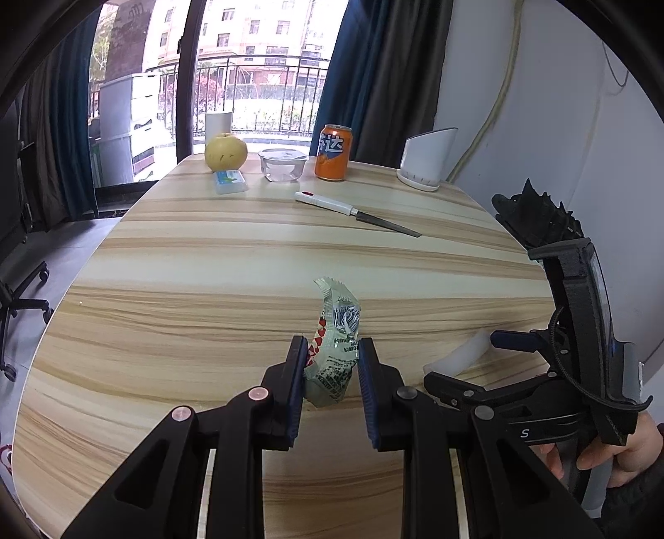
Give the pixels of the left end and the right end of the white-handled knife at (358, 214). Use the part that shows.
(295, 193) and (420, 237)
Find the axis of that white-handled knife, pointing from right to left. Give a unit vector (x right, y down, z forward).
[-0.94, -0.34, 0.06]
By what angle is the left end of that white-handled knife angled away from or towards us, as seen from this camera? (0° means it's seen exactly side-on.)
Away by 2 degrees
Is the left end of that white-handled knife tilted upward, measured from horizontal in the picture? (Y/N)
Y
